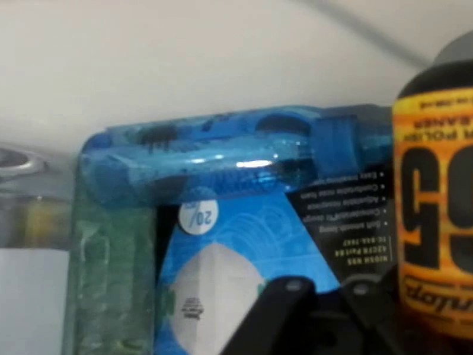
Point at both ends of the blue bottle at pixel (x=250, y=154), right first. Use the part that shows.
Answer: (x=391, y=134) and (x=81, y=177)
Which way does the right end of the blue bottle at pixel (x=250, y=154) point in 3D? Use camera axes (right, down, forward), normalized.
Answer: [0.91, -0.14, -0.40]
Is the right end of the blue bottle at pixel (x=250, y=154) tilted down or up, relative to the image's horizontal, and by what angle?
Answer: 8° up
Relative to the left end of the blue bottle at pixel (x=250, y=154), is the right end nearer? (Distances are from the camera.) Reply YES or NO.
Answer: YES
